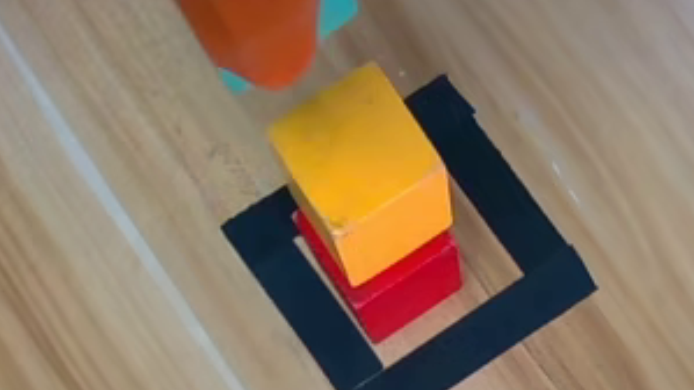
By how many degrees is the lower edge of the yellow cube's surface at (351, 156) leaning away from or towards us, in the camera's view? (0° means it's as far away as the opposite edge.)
towards by 28 deg
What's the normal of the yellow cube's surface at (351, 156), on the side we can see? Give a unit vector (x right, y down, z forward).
(-0.18, -0.44, -0.88)
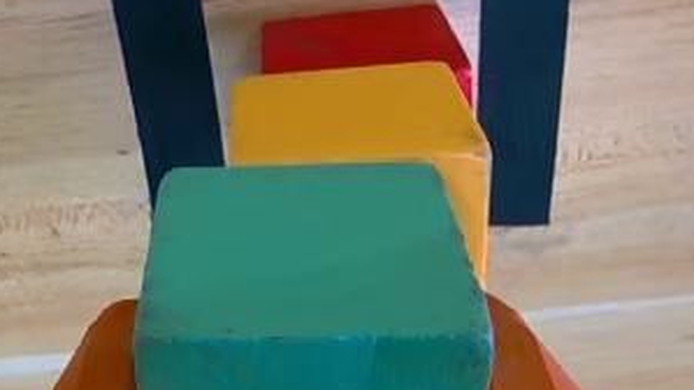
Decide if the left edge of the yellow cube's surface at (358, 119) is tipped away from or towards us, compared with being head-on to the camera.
away
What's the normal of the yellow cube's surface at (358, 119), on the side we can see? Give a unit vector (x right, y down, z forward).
(-0.07, -0.85, -0.51)
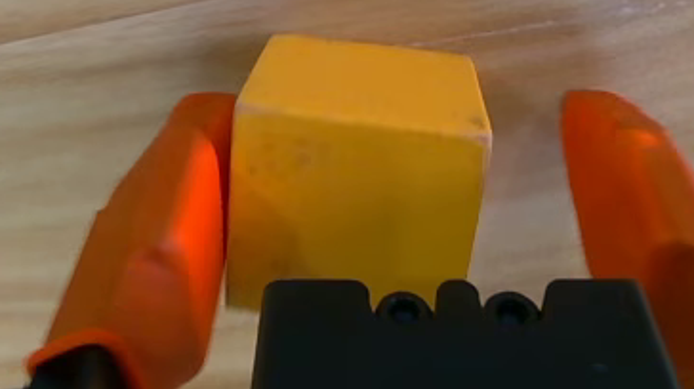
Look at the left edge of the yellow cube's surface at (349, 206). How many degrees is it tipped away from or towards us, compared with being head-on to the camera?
away by 4 deg
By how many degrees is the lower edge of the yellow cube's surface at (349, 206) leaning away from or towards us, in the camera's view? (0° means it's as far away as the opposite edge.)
away by 30 deg
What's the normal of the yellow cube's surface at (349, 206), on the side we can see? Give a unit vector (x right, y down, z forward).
(-0.07, 0.49, -0.87)
